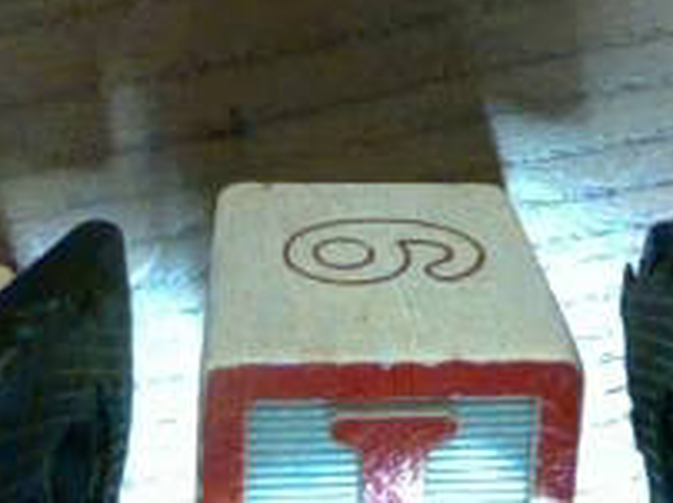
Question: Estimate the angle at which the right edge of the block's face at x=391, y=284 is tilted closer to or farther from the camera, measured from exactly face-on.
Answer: farther by 3°

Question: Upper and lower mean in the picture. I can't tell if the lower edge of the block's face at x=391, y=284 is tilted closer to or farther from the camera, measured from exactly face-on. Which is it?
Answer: closer

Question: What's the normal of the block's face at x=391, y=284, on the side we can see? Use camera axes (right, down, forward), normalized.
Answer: (0.01, -0.85, -0.52)

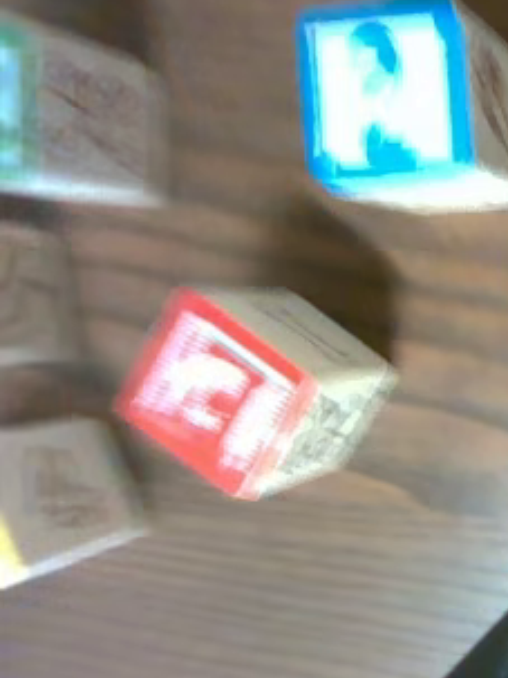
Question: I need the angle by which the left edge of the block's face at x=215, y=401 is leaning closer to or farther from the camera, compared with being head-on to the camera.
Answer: farther by 41°

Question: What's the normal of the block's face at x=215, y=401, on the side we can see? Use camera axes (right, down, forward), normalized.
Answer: (-0.62, 0.07, -0.78)

